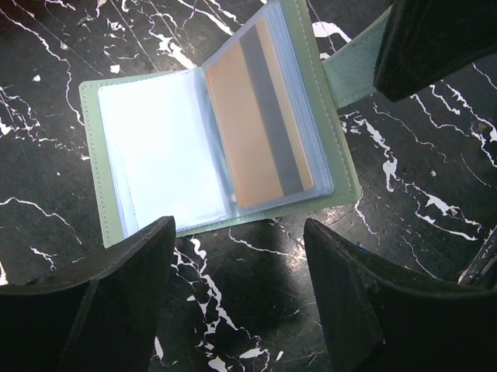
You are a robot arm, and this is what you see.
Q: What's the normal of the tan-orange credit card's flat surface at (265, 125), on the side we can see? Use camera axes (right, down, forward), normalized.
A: (-0.71, 0.13, -0.69)
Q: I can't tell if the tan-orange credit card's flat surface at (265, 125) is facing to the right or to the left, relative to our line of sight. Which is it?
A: to the left
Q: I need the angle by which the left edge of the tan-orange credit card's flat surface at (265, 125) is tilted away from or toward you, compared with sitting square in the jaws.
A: 47 degrees away from me
